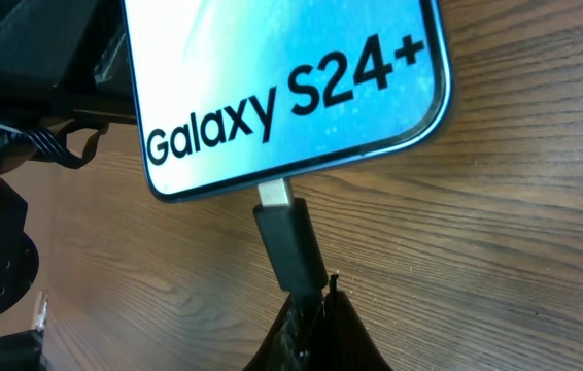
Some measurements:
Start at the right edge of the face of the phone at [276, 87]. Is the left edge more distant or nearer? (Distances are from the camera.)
more distant
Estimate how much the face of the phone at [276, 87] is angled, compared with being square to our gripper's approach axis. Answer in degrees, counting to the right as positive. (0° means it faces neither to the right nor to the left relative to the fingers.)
-27
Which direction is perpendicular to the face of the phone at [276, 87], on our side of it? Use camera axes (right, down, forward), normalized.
(-0.52, 0.06, -0.85)
